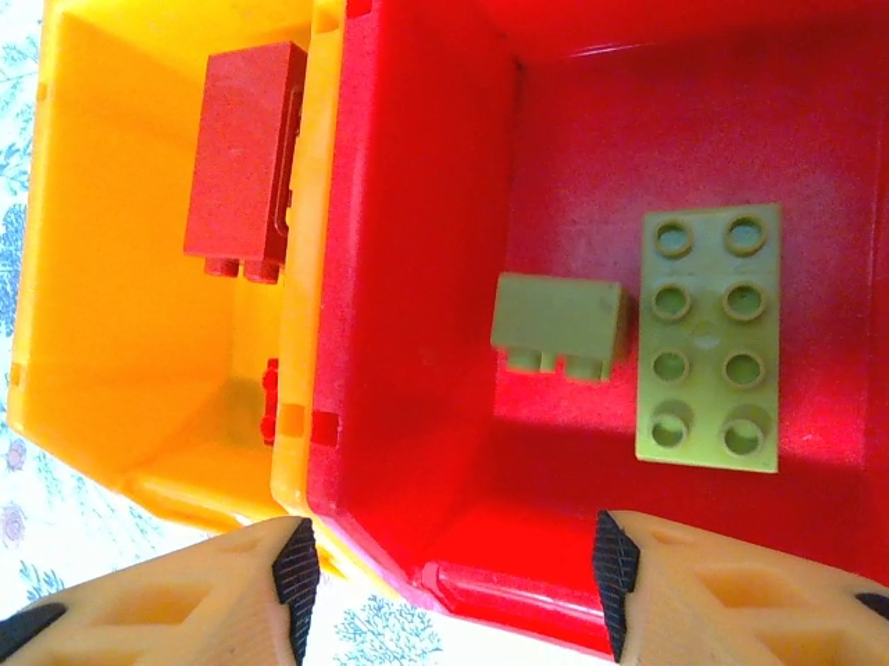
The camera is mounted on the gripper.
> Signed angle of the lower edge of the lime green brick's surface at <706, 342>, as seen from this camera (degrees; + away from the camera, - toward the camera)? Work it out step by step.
Normal (right, down, forward): [-0.45, -0.03, -0.89]
Result: -1
